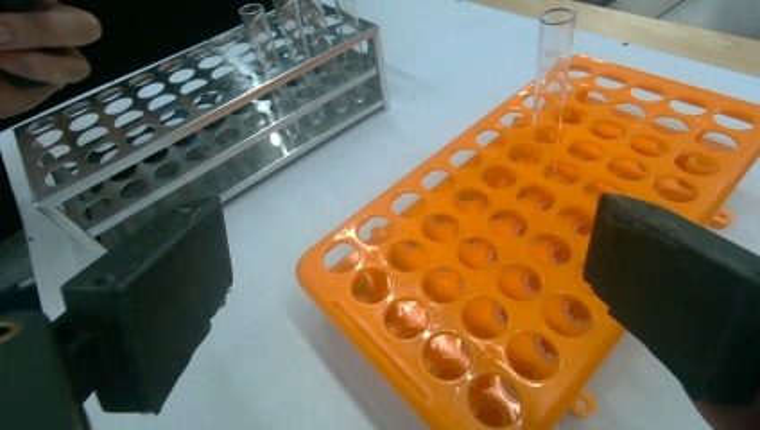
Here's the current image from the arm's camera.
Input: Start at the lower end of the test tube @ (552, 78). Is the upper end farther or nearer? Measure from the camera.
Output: Nearer.
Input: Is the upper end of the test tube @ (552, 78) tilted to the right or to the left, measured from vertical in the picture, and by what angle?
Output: 5° to the right.
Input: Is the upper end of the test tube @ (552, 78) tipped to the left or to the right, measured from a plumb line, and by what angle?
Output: 5° to the left.
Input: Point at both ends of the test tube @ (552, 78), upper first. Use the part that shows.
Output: (557, 7) and (546, 142)
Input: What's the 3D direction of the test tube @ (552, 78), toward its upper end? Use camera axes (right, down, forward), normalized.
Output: x=-0.28, y=-0.54, z=-0.79
